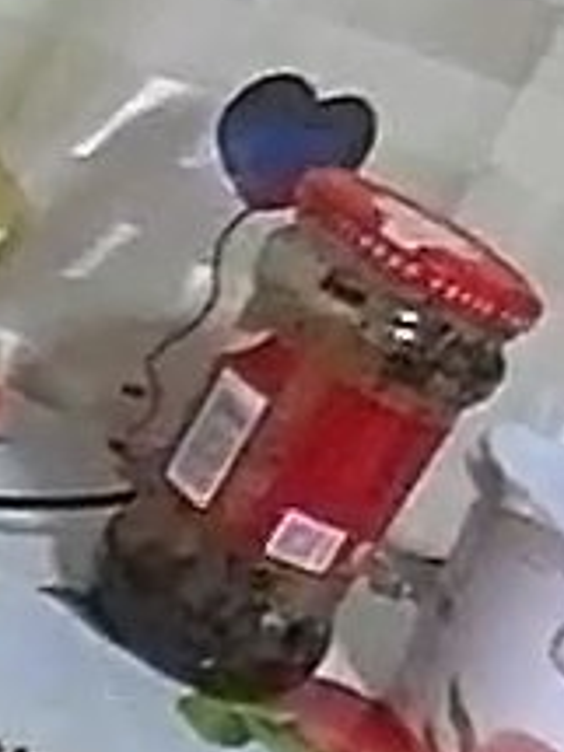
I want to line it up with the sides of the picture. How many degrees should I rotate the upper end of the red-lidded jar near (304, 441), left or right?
Turn it 31 degrees left
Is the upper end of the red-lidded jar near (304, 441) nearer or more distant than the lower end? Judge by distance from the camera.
Nearer
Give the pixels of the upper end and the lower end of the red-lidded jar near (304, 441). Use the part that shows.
(439, 215) and (167, 671)
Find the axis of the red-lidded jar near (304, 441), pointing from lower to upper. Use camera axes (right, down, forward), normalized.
x=0.48, y=-0.84, z=-0.24
